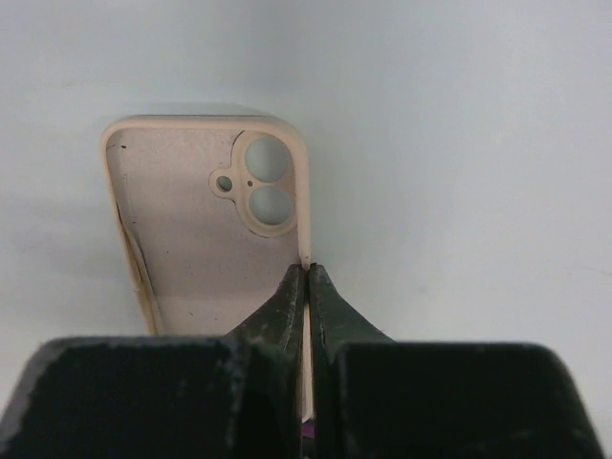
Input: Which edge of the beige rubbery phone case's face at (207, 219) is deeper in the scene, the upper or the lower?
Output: Lower.
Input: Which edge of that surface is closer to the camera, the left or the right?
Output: Right.
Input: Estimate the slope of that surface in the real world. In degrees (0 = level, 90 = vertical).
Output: 3°.
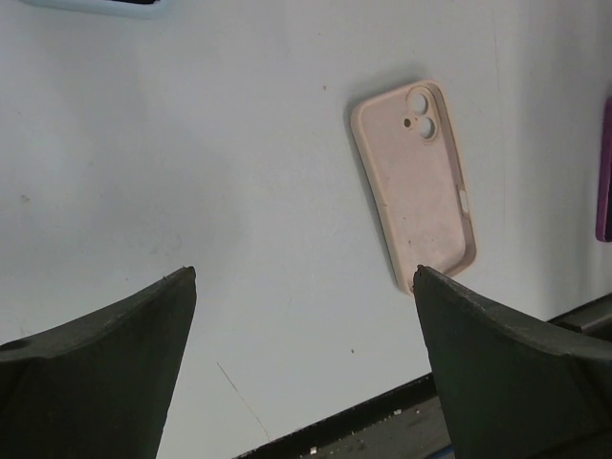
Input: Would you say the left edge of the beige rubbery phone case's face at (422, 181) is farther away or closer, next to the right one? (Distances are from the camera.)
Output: Closer.
